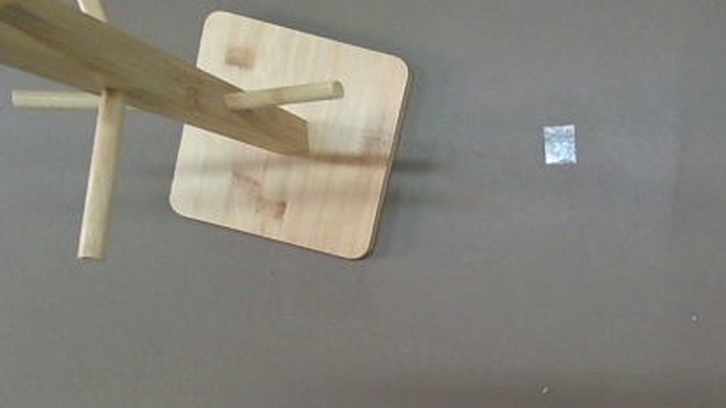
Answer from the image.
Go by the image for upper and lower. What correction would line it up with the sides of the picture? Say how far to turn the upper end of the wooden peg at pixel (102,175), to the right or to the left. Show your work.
Ends: upper (115,89); lower (89,259)
Result: turn it left by 9°

